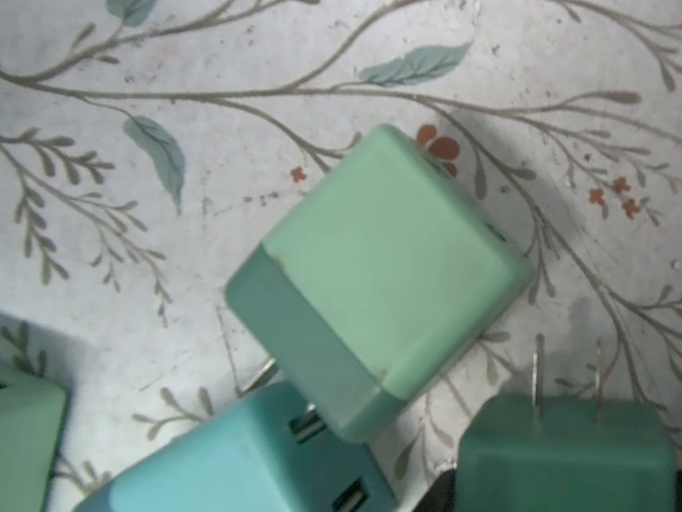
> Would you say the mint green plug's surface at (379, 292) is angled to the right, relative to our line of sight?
no
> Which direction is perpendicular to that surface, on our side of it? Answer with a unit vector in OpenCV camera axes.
x=-0.51, y=-0.04, z=-0.86
